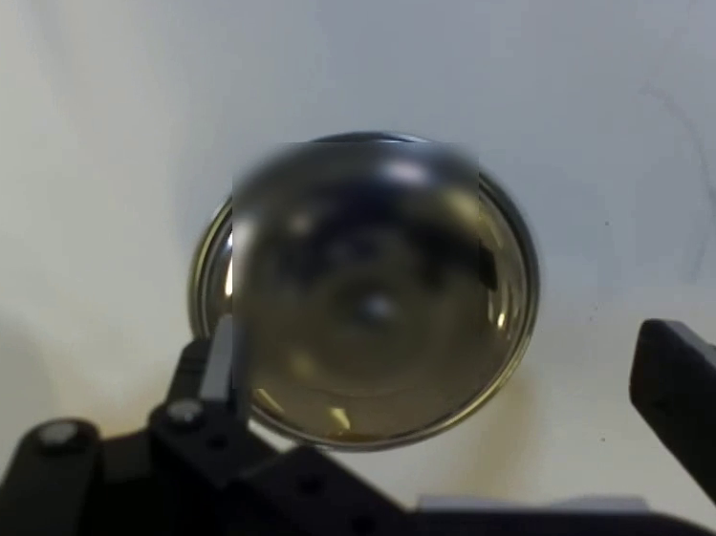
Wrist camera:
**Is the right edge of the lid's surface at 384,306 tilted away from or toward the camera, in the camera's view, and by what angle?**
6 degrees away from the camera

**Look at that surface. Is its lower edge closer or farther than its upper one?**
farther

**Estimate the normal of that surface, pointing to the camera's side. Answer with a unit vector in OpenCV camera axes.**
[0.06, 0.35, -0.93]

